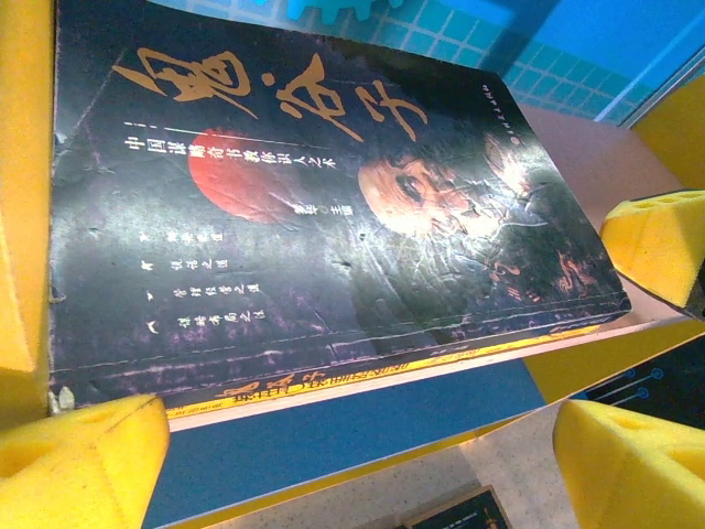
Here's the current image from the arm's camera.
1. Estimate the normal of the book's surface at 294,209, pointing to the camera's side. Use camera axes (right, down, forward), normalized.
[0.39, -0.49, -0.78]
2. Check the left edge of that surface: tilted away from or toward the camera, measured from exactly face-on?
Toward the camera
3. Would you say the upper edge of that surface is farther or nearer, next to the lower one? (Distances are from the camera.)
Farther
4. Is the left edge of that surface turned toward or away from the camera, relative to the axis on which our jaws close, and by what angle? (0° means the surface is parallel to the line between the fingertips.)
Toward the camera by 24 degrees
